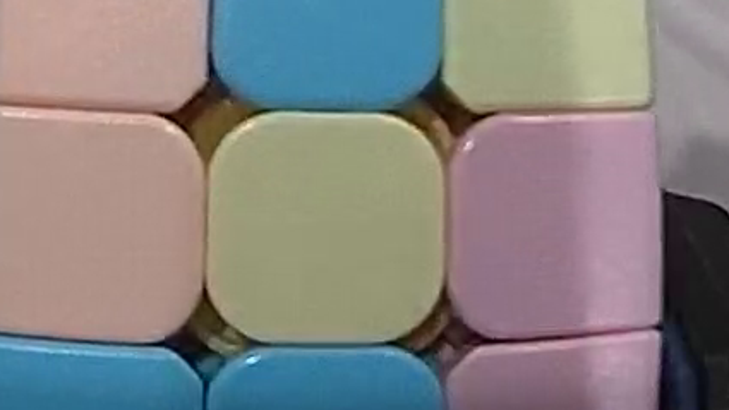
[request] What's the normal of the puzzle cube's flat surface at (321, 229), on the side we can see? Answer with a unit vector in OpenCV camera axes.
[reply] x=0.10, y=0.02, z=-0.99
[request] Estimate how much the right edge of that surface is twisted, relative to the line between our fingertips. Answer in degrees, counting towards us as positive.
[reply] -1
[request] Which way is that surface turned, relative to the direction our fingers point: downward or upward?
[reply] up
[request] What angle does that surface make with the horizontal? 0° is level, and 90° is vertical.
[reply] 7°
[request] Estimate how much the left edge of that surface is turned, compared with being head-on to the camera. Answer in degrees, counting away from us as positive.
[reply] -4
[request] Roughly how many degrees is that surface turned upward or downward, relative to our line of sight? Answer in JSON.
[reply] {"direction": "down", "degrees": 3}
